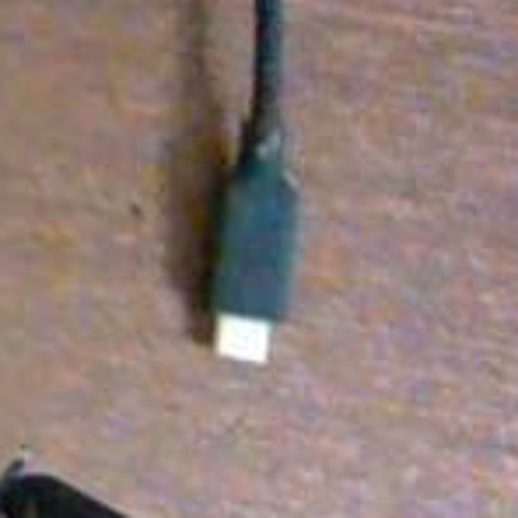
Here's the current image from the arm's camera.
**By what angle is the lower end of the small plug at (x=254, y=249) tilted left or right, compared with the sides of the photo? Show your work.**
Ends: lower (x=242, y=359); upper (x=265, y=140)
Result: 6 degrees left

